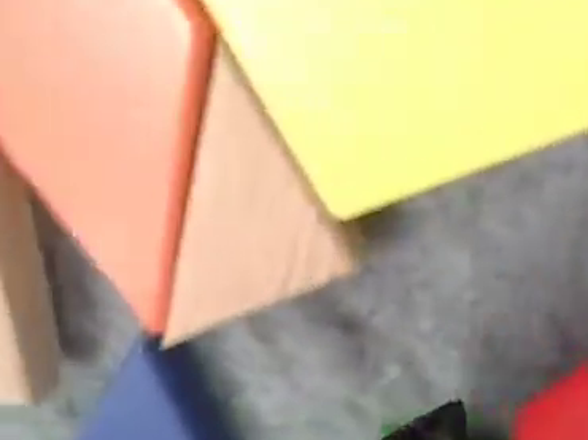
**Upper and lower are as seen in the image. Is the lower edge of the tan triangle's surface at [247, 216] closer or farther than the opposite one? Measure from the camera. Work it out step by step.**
Normal (right, down, forward): (-0.29, 0.43, -0.86)
Result: Farther

